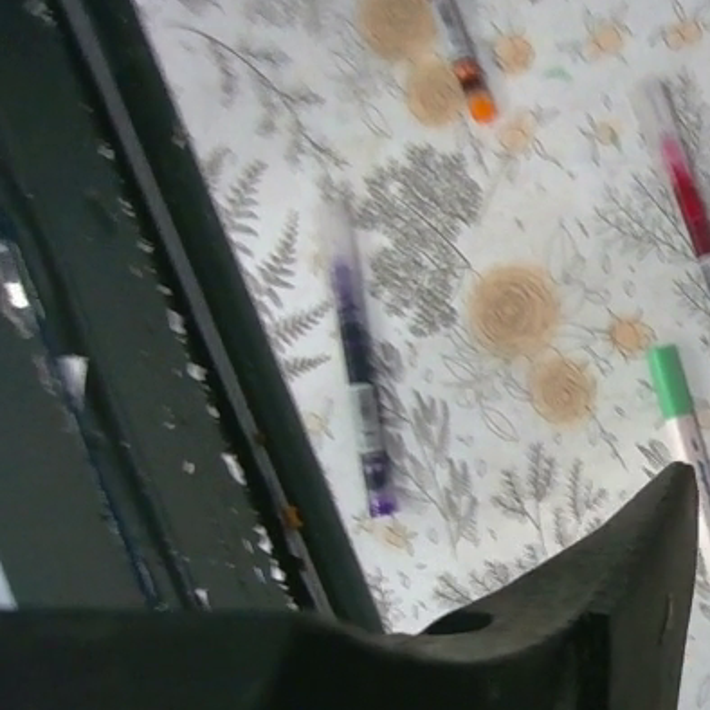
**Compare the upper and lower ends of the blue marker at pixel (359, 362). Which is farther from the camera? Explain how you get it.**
Ends: upper (336, 204); lower (382, 516)
Axis, lower to upper (right, down, forward): [-0.12, -0.97, 0.20]
Result: Upper

